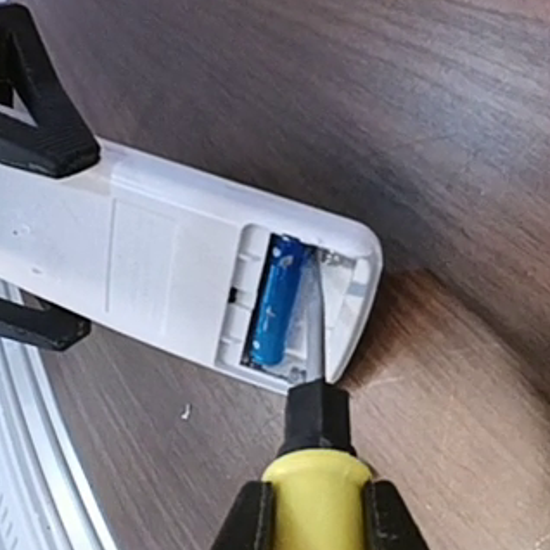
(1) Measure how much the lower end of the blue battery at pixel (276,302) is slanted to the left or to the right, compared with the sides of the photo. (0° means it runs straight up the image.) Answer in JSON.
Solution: {"direction": "left", "degrees": 13}
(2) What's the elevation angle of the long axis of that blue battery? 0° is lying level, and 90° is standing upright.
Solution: 21°
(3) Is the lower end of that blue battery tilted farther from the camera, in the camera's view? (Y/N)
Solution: Y
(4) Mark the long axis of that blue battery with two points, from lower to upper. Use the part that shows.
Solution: (262,366) and (291,238)
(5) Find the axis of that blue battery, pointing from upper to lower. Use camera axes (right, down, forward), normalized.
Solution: x=-0.18, y=0.83, z=0.54
